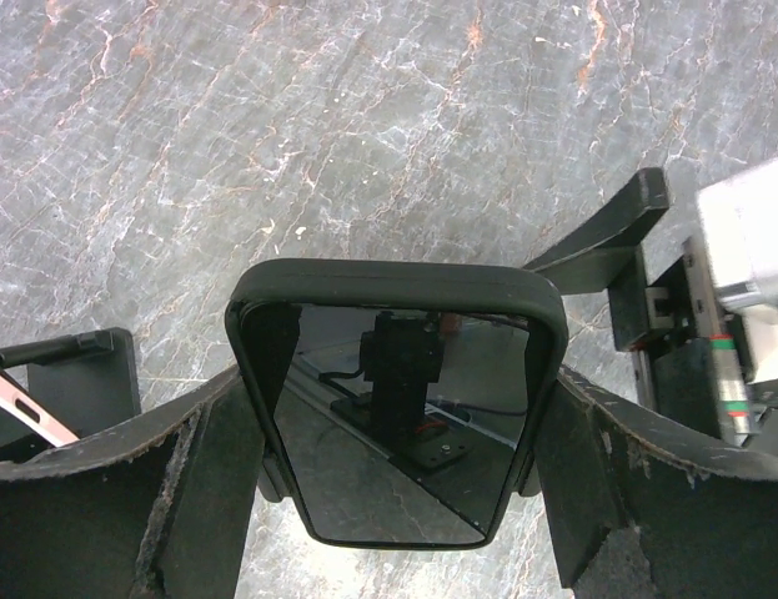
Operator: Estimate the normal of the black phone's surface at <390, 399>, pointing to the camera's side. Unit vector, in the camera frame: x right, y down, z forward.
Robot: (-0.06, 0.63, -0.77)
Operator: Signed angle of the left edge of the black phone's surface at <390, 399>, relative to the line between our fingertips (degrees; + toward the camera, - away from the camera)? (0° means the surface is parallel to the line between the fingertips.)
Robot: -2
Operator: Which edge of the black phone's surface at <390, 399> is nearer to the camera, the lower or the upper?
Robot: upper
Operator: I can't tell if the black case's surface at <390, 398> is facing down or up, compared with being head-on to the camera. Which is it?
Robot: down
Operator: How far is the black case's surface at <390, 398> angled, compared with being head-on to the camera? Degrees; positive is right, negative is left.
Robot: -5
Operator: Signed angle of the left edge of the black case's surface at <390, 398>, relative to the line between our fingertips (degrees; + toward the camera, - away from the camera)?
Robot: -2
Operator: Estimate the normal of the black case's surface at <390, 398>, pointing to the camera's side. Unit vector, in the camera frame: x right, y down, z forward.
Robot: (-0.06, 0.63, -0.78)
